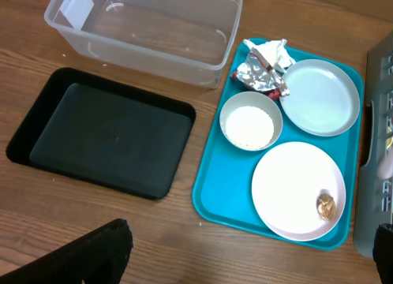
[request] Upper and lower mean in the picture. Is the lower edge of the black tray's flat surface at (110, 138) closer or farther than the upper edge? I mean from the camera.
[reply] Closer
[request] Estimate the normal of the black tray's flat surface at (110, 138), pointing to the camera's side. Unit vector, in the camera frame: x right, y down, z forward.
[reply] x=-0.05, y=-0.29, z=-0.96
